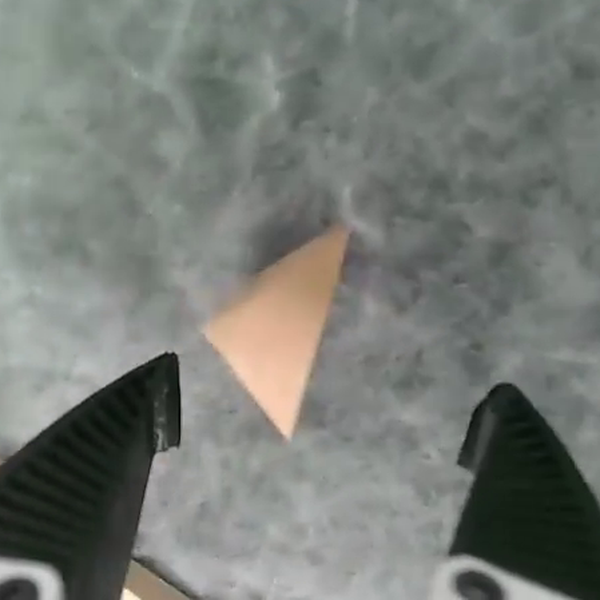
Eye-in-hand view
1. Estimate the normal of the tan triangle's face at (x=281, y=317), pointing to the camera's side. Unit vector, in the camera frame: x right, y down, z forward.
[-0.12, 0.23, -0.96]
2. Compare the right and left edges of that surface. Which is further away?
The left edge
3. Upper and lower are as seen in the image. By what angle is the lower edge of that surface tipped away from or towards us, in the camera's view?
15 degrees away from us
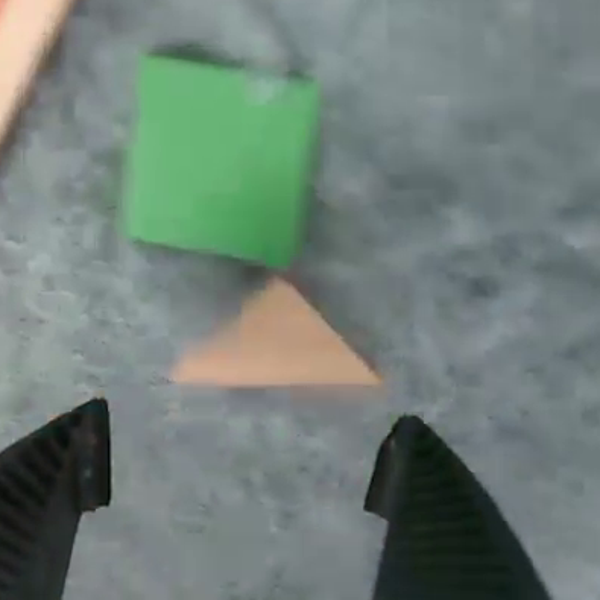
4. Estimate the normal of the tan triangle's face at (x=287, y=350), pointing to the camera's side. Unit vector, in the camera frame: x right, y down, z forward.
[0.20, 0.38, -0.91]
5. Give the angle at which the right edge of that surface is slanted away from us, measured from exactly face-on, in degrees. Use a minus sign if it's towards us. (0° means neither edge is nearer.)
11
